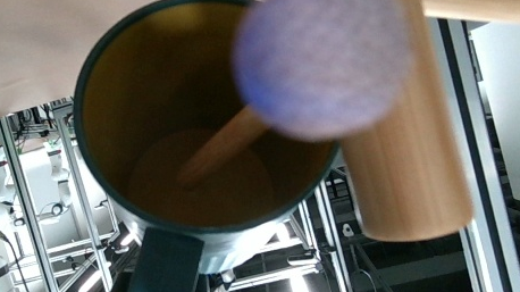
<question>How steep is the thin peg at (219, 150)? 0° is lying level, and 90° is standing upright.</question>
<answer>18°</answer>
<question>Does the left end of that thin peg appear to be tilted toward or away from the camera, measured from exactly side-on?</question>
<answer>away from the camera</answer>
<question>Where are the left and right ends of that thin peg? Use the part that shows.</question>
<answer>(180, 183) and (258, 116)</answer>
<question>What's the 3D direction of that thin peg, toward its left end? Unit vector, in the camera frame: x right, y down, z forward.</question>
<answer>(-0.51, 0.38, 0.77)</answer>
